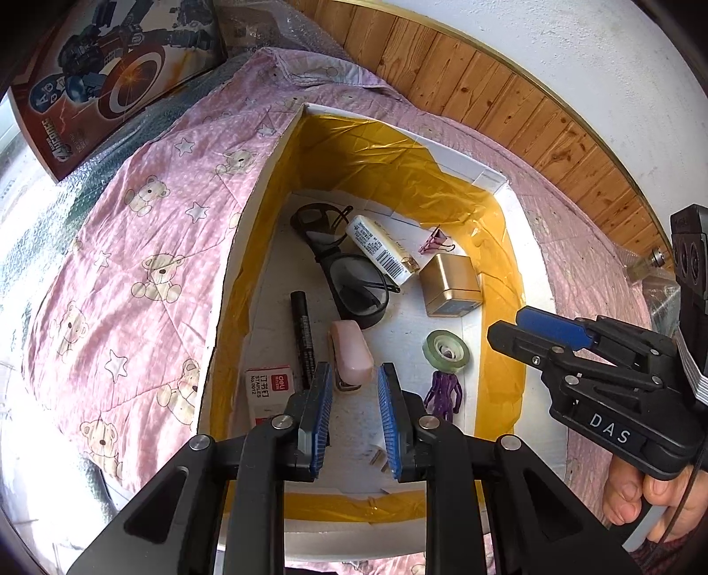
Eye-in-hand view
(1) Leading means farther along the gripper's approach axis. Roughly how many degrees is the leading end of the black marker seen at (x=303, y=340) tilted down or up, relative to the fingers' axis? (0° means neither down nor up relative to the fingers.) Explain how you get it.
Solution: Ends: upper (x=297, y=291); lower (x=311, y=388)
Axis, lower to upper (right, down, forward): x=-0.19, y=-0.90, z=0.40
Fingers: x=-0.01, y=-0.22, z=0.98
Result: up by 53°
